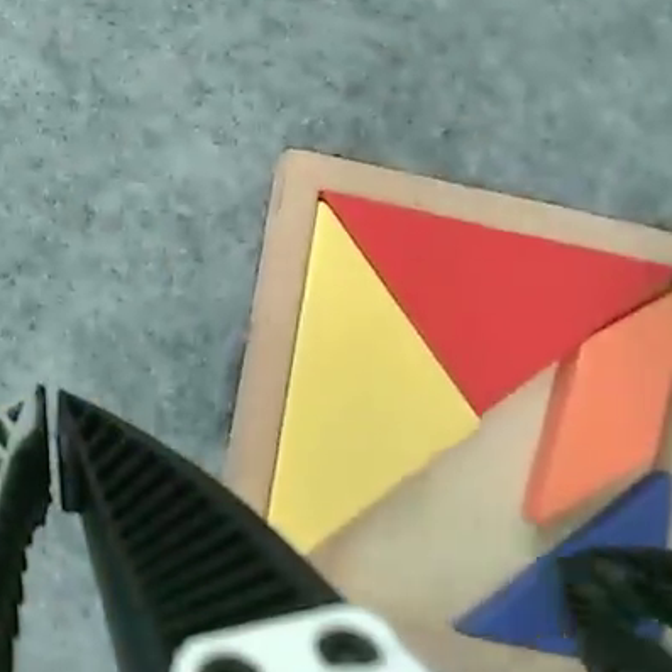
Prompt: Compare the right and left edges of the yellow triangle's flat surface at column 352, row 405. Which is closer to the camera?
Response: the left edge

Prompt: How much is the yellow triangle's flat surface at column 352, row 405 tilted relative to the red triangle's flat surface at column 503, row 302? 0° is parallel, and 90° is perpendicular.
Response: 1 deg

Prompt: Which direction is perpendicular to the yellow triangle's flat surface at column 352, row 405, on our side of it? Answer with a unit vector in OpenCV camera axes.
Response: x=0.33, y=-0.12, z=-0.94

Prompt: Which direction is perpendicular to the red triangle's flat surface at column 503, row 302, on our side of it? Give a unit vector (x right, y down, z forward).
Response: x=0.35, y=-0.12, z=-0.93

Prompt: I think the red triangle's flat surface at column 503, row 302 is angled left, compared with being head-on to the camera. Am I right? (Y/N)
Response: N

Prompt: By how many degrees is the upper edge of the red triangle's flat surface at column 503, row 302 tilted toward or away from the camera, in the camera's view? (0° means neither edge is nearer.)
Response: away from the camera by 11 deg

